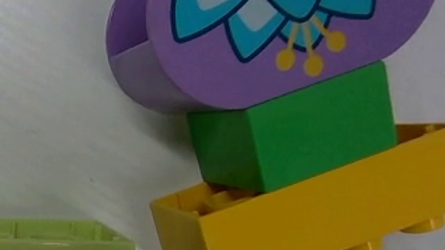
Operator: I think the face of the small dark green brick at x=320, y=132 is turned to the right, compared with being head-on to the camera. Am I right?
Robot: yes
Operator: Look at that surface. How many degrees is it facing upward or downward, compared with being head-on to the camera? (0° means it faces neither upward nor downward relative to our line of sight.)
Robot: 4 deg down
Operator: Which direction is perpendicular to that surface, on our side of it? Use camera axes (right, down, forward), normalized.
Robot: (0.45, 0.03, -0.89)
